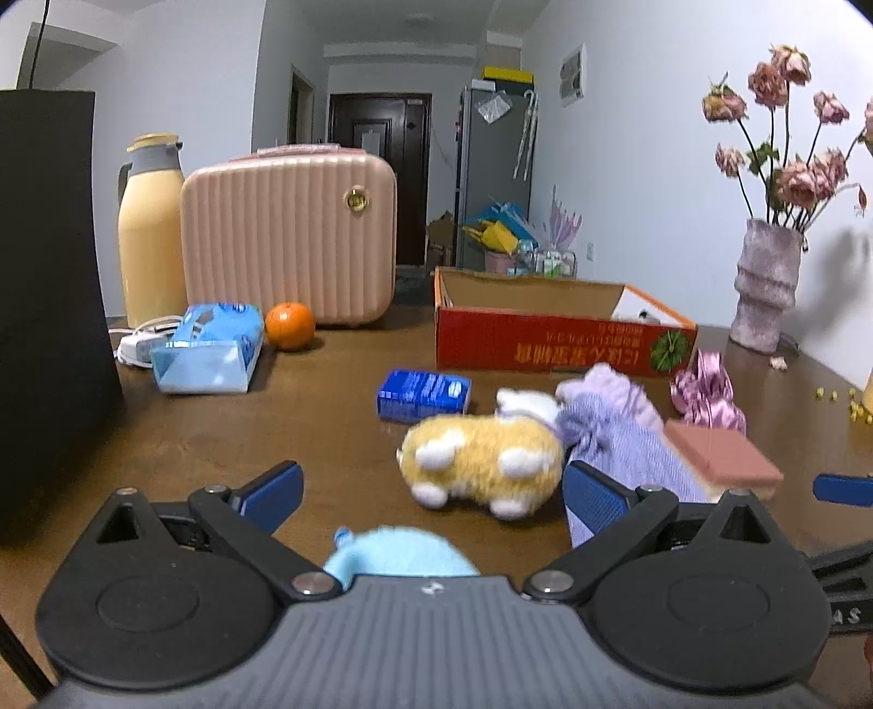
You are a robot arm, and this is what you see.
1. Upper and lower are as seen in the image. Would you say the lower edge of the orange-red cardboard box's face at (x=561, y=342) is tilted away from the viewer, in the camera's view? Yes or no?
Yes.
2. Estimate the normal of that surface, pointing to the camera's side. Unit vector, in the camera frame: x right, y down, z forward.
x=0.01, y=0.42, z=-0.91
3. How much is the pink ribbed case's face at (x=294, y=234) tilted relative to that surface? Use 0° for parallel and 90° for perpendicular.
5 degrees.
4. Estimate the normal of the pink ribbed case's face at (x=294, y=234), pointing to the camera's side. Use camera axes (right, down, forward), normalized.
x=0.09, y=0.38, z=-0.92
